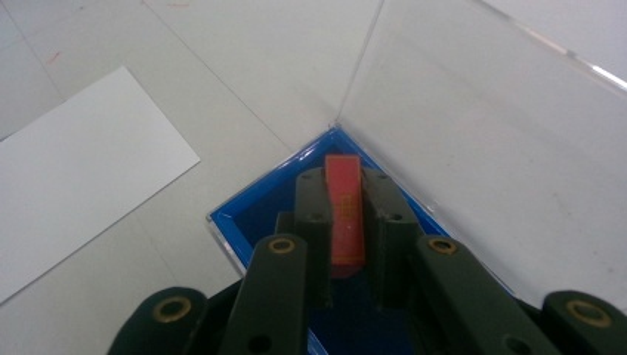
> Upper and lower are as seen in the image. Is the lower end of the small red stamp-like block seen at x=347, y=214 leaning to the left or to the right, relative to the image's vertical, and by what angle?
Right by 3°.
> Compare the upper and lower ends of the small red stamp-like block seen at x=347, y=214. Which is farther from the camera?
Upper.
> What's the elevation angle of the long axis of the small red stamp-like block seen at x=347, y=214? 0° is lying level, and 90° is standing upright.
4°.
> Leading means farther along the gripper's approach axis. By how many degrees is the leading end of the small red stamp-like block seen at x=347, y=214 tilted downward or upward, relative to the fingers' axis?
Up by 42°.
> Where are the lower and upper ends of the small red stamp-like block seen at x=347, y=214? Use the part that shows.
x=350, y=277 and x=344, y=155
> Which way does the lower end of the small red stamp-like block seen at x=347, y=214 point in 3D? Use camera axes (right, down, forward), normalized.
(-0.01, 0.87, -0.50)
